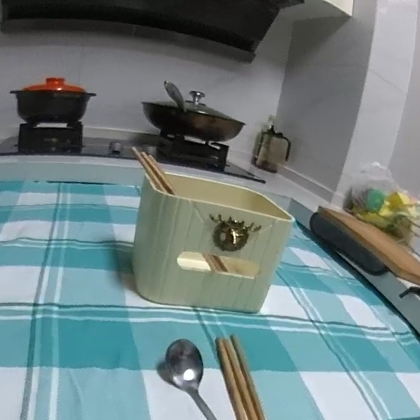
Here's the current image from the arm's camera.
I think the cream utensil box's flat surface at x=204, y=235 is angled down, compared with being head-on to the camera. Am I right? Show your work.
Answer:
Normal (right, down, forward): (0.26, 0.32, -0.91)
Result: Yes.
